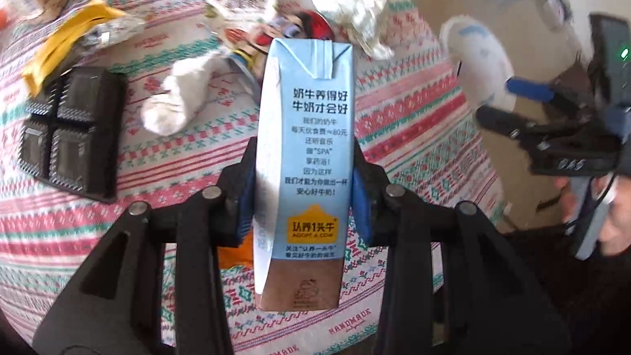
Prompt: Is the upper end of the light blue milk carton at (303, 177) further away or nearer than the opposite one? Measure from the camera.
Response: nearer

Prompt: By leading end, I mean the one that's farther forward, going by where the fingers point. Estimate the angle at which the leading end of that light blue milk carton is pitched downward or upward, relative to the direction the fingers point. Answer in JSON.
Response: {"direction": "up", "degrees": 60}

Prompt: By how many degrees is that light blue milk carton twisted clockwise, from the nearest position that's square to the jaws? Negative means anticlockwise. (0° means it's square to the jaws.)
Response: 1

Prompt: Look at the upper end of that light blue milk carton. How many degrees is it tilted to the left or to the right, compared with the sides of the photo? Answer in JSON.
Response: {"direction": "right", "degrees": 1}

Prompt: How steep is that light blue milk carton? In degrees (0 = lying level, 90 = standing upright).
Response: 9 degrees

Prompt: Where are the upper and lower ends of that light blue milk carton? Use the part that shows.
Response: (306, 39) and (300, 312)

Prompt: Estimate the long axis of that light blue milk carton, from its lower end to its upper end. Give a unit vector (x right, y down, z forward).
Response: x=0.02, y=-0.99, z=-0.12

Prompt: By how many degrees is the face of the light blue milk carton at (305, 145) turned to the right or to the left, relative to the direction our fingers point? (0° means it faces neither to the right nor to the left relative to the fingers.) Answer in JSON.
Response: {"direction": "right", "degrees": 5}

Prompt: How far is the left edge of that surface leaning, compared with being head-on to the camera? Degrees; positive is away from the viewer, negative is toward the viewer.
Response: -6

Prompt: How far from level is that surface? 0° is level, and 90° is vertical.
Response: 13 degrees

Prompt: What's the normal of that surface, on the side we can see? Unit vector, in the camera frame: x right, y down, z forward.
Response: x=0.14, y=0.14, z=-0.98

